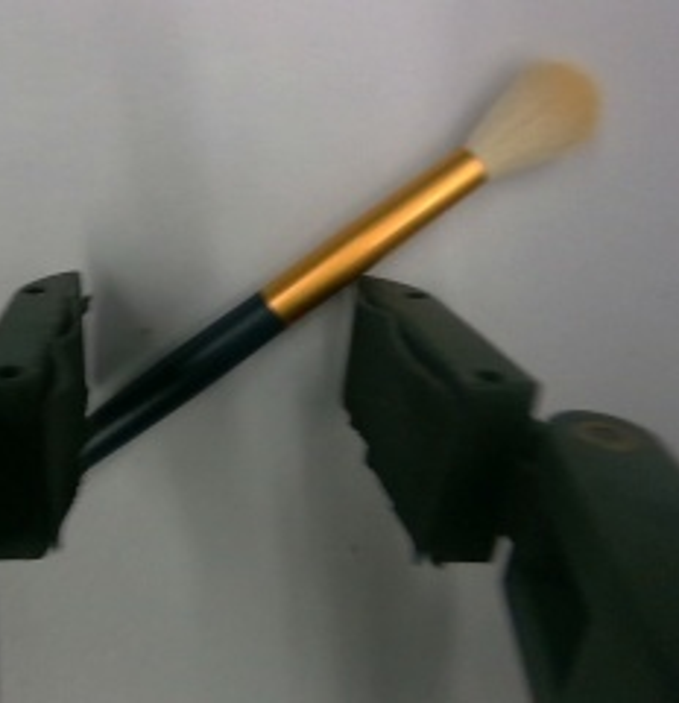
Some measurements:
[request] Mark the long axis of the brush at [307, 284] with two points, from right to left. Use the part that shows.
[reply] [591, 79] and [74, 452]
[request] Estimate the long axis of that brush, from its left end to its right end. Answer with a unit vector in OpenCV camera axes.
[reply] [0.82, -0.58, -0.01]
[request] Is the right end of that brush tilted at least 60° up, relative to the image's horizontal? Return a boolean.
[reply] False
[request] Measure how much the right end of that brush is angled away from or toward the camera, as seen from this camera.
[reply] Away by 1°.
